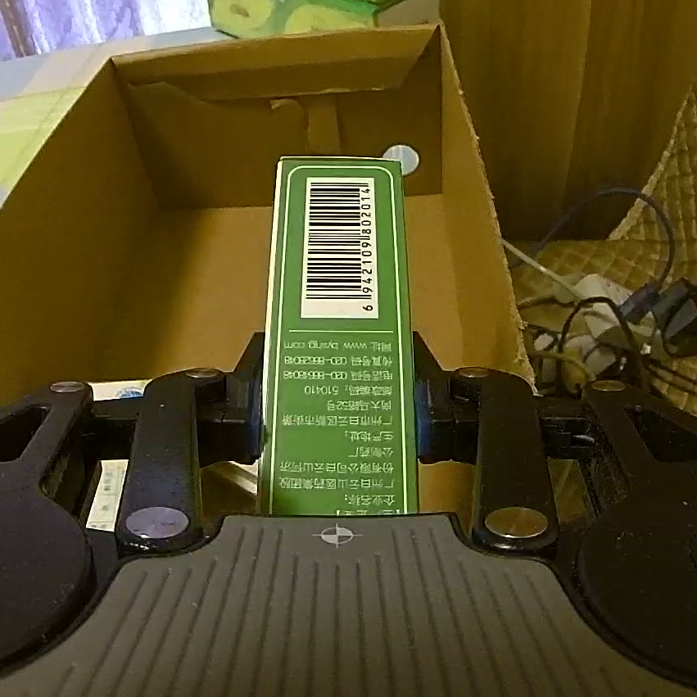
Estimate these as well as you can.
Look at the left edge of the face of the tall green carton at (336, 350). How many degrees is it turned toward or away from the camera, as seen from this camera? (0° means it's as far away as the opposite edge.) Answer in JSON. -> {"direction": "away", "degrees": 1}
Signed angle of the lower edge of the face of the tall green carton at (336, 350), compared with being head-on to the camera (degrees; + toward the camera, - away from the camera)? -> 23
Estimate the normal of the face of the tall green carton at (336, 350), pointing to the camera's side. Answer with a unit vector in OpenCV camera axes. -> x=0.00, y=-0.39, z=-0.92
